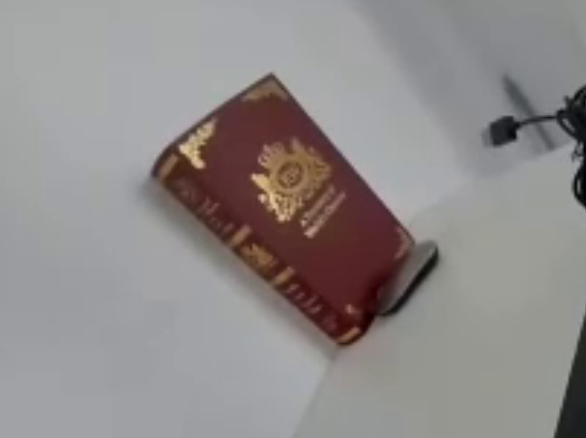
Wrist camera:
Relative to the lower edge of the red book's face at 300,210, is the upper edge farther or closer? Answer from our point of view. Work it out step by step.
Normal (right, down, forward): [0.46, -0.39, -0.79]
Result: farther
